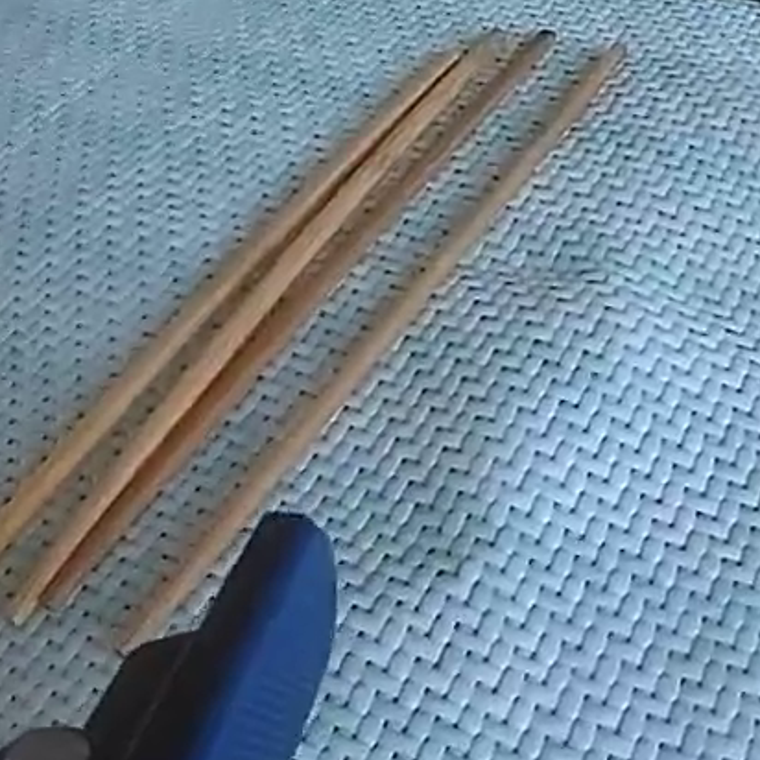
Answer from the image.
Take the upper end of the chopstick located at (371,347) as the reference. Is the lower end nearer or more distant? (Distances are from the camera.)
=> nearer
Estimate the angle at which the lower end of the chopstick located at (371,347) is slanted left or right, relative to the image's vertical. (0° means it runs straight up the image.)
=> 39° left
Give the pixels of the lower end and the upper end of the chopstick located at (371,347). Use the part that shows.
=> (128,648) and (621,49)
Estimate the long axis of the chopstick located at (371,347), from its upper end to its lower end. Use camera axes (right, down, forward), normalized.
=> (-0.54, 0.68, -0.50)
